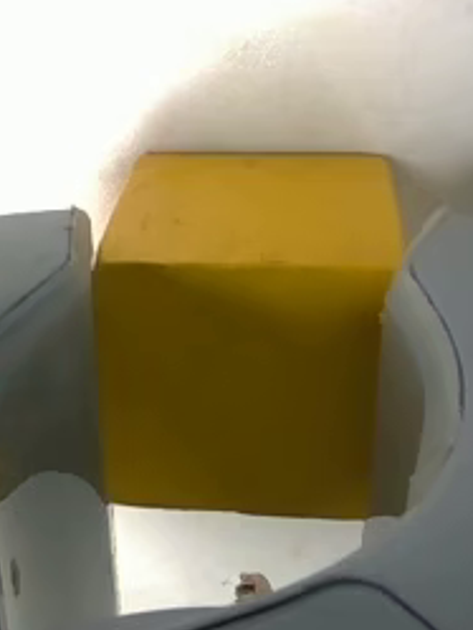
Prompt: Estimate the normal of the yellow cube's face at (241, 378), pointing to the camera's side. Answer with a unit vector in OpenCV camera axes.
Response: x=-0.08, y=0.35, z=-0.93

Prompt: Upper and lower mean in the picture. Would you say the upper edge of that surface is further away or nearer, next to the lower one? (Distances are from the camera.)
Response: Nearer

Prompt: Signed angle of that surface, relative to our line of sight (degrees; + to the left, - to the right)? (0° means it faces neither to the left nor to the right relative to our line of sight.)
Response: 5

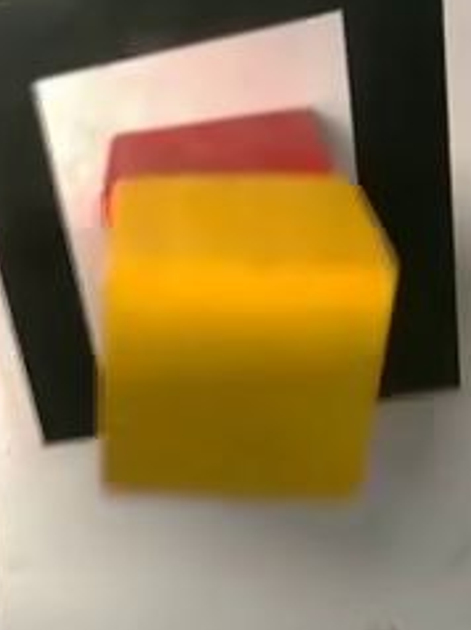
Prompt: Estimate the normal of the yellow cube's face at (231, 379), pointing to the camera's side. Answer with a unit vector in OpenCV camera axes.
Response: x=0.04, y=0.42, z=-0.91

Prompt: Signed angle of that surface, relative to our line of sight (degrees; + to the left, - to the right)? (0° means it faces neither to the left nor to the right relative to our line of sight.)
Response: -2

